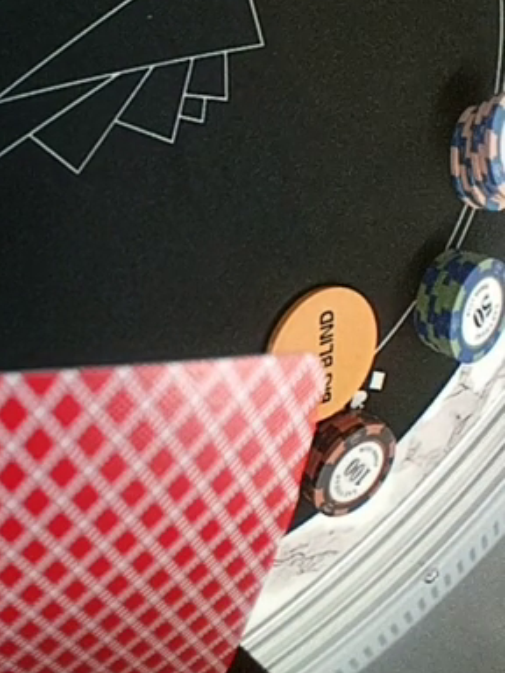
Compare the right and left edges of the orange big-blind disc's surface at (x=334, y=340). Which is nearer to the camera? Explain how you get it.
Normal (right, down, forward): [0.53, 0.33, -0.78]
Result: left
